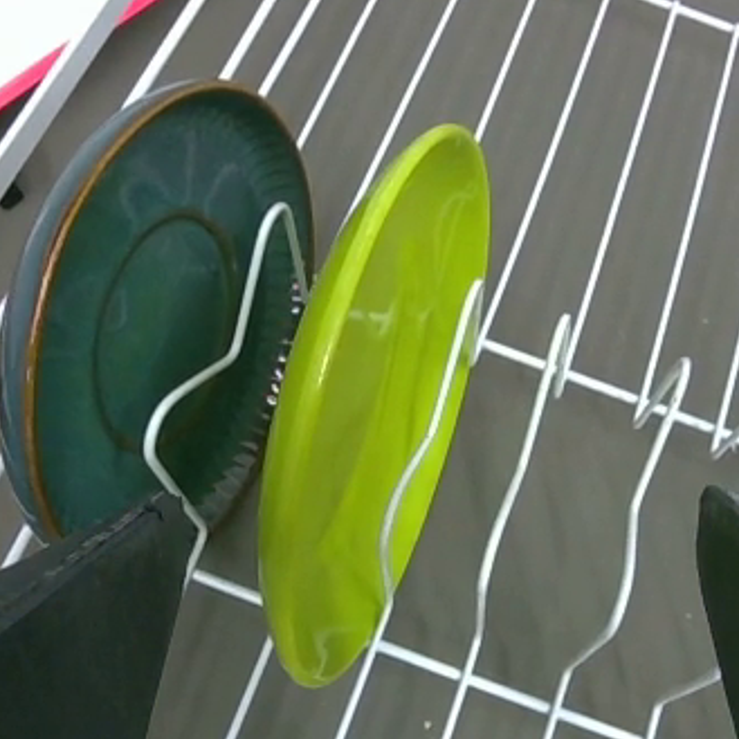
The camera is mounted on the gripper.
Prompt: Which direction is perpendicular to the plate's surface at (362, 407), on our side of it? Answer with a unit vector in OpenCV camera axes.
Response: x=0.93, y=0.22, z=-0.30

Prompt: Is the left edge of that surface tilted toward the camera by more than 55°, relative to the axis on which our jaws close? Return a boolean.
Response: true

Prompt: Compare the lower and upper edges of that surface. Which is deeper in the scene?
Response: lower

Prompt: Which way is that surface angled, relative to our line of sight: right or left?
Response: right

